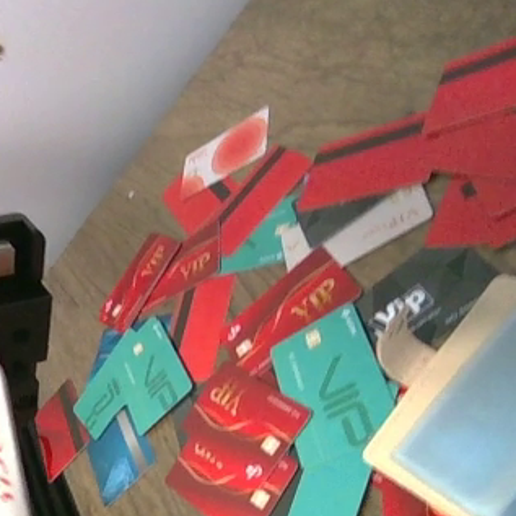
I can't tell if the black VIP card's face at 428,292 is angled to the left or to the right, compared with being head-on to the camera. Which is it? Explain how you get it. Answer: Normal (right, down, forward): x=-0.61, y=-0.50, z=-0.61
Result: Left.
